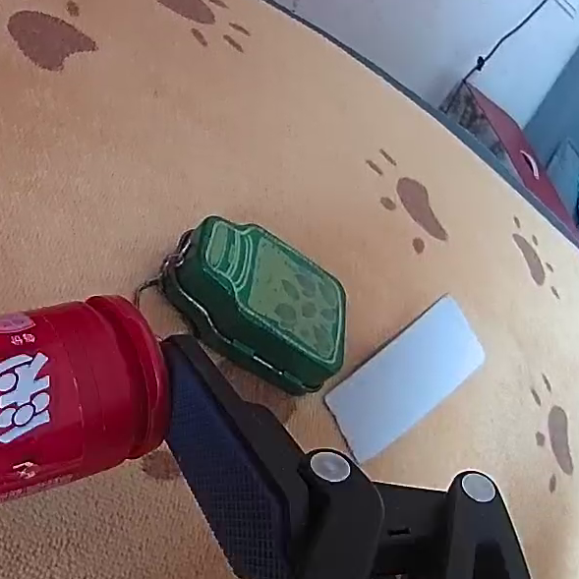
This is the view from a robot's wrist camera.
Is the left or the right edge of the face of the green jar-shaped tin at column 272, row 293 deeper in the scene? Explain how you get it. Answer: Normal (right, down, forward): (0.65, -0.48, -0.59)
Result: Right
